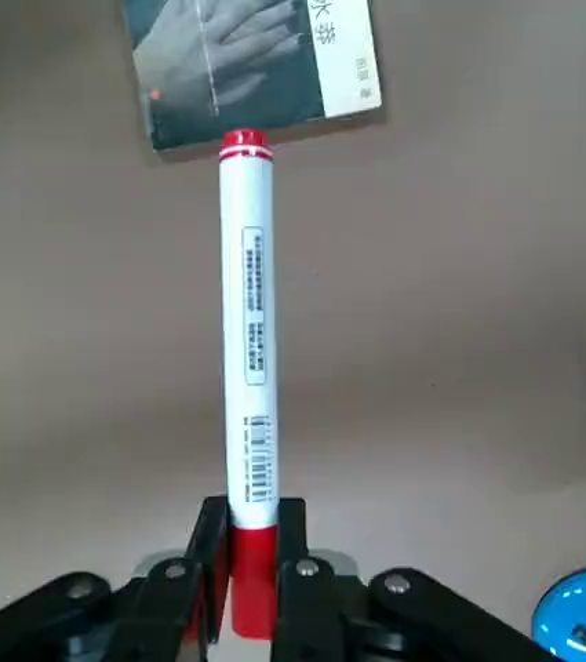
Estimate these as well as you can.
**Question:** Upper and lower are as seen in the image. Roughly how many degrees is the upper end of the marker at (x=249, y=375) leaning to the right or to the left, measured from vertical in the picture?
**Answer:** 1° left

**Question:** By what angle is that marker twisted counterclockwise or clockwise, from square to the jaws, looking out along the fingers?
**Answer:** 1° CCW

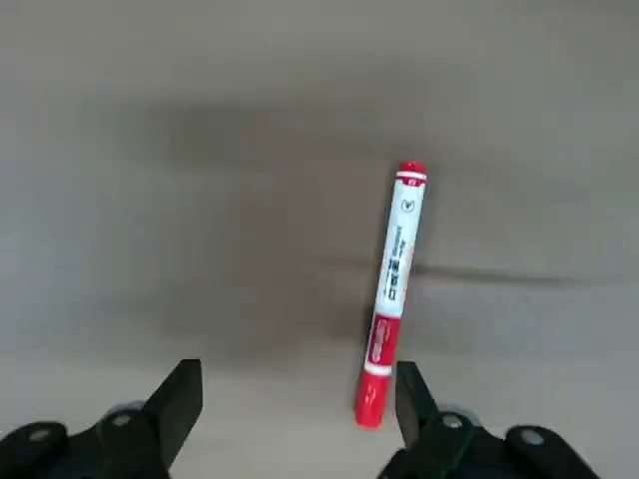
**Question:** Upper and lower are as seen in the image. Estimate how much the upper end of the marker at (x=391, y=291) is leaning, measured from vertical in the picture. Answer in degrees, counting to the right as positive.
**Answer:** 10

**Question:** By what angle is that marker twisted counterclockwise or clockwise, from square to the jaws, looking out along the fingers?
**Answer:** 8° CW

